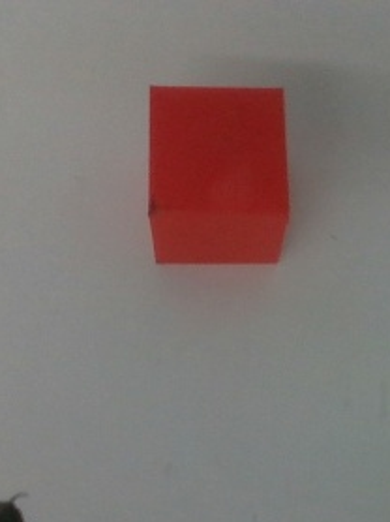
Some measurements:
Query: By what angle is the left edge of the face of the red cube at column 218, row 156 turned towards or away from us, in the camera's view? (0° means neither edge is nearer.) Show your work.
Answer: Normal (right, down, forward): (0.00, -0.37, -0.93)
Result: 2 degrees towards
